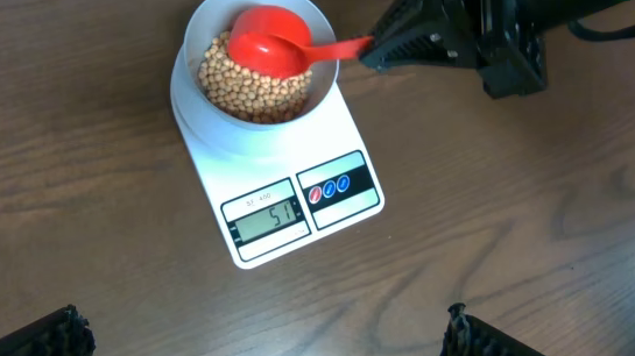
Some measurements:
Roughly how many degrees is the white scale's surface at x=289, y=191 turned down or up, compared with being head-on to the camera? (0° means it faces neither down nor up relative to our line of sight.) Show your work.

Normal (right, down, forward): [0.31, -0.10, -0.94]
Result: 4° up

